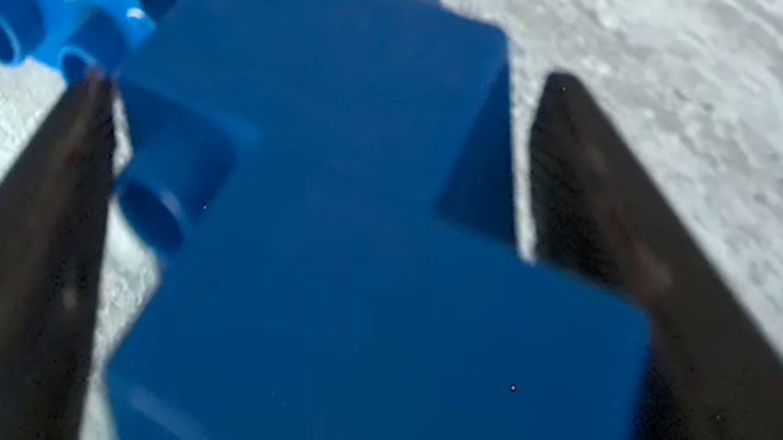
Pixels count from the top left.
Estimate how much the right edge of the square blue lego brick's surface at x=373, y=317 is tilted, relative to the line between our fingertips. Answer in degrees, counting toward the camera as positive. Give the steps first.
Normal (right, down, forward): (0.00, -0.62, -0.79)
Line between the fingertips: (1.00, -0.01, 0.08)
Result: 3
